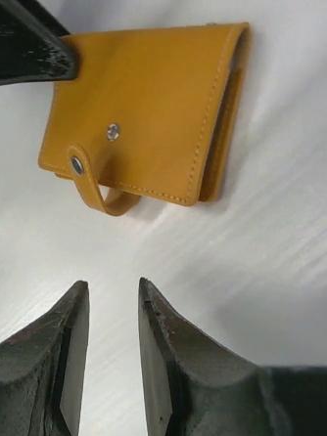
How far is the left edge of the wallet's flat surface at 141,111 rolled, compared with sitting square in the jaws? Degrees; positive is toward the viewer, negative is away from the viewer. -40
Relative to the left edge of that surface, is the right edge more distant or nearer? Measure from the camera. Nearer
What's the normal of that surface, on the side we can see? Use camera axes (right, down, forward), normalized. [-0.54, -0.06, -0.84]
